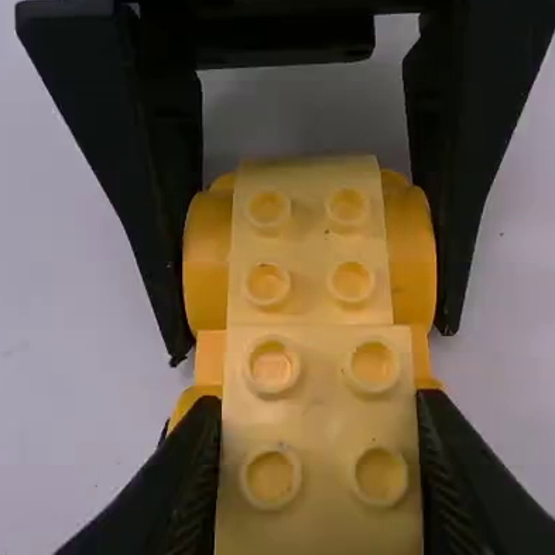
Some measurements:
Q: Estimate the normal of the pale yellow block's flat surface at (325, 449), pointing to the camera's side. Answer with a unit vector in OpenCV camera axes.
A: x=-0.11, y=-0.31, z=-0.94
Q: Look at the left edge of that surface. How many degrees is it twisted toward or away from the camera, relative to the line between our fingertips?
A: Away from the camera by 1 degree.
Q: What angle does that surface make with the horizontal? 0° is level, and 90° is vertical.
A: 4 degrees.
